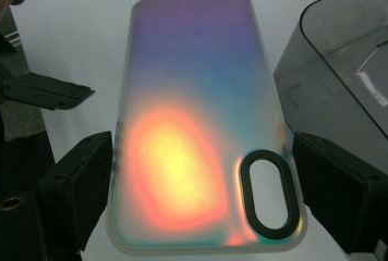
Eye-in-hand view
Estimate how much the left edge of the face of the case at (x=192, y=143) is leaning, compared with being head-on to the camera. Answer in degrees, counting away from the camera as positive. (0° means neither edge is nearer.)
-2

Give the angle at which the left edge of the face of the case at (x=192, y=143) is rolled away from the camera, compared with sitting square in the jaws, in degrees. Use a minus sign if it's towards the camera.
1

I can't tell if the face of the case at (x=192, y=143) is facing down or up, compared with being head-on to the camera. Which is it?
Up

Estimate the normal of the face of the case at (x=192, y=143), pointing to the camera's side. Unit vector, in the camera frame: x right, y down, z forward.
(0.03, -0.49, -0.87)

